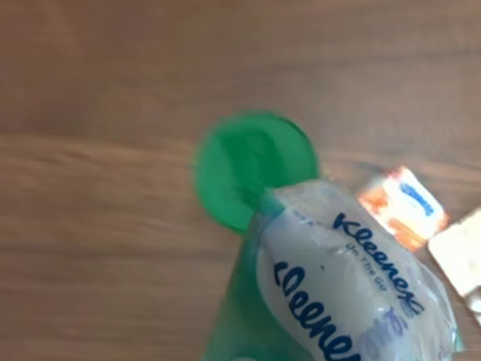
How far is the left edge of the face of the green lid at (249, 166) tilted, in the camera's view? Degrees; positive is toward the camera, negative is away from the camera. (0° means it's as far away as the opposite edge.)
-8
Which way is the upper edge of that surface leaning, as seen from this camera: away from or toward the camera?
away
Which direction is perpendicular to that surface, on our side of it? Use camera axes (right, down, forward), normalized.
x=-0.16, y=-0.14, z=-0.98
